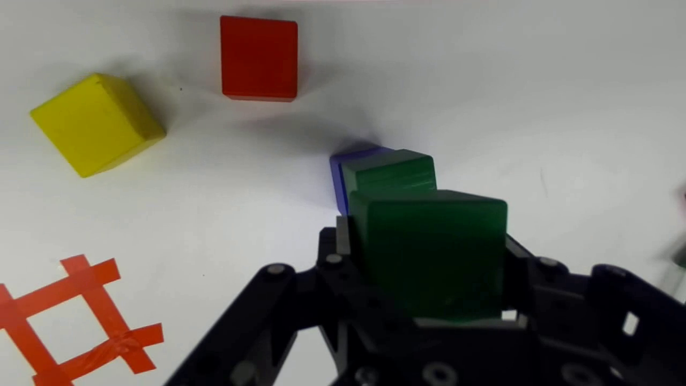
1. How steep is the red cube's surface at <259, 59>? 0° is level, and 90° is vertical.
1°
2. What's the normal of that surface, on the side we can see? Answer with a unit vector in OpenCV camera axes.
(0.19, 0.21, -0.96)
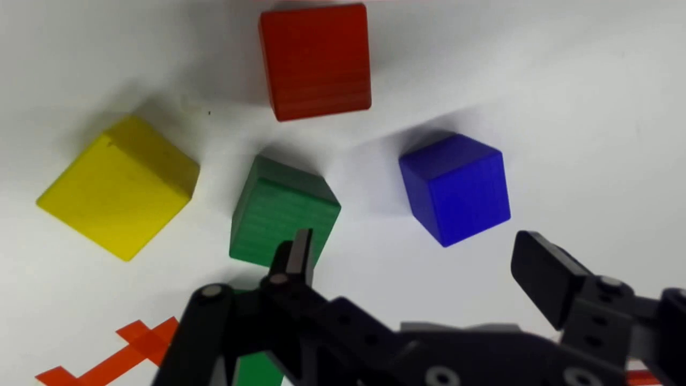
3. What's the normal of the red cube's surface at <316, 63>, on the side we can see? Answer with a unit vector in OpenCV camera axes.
(0.25, 0.37, -0.90)
